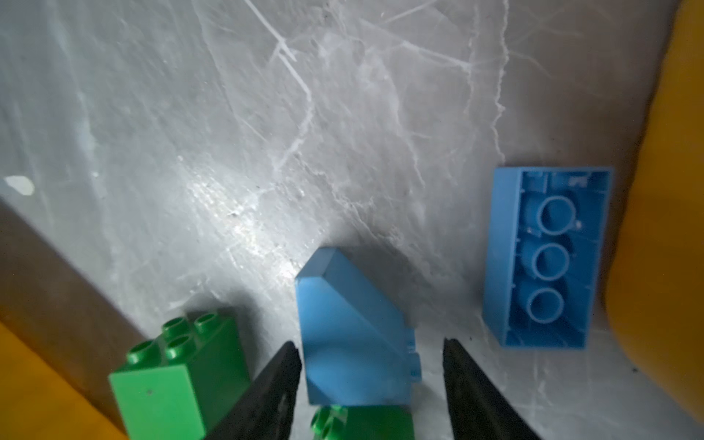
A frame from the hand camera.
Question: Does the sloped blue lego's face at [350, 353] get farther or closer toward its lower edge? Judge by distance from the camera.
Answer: Farther

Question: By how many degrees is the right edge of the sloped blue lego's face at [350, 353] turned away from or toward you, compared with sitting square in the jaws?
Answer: 1° toward me

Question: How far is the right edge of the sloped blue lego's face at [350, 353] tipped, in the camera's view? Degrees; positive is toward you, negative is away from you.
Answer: 5

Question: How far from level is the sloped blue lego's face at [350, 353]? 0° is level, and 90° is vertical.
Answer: 3°

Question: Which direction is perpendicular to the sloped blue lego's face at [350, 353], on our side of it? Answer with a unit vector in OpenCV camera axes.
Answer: (-0.07, 0.15, -0.99)

